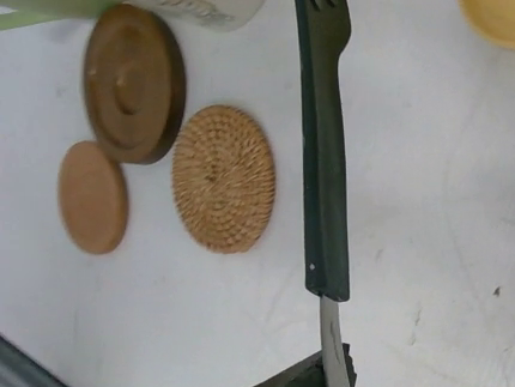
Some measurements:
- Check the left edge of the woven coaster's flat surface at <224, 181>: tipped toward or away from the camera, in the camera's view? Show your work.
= Normal (right, down, forward): x=-0.78, y=-0.04, z=-0.63
Result: away from the camera
